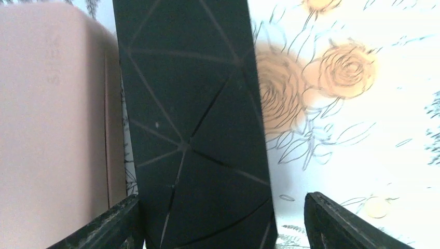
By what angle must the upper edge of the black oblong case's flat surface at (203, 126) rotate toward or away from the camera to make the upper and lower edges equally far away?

turn it away from the camera by 3 degrees

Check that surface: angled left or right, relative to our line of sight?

left

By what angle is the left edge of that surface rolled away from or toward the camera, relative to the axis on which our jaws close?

away by 5 degrees

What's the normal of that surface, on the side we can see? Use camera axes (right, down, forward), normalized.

(-0.11, 0.05, -0.99)

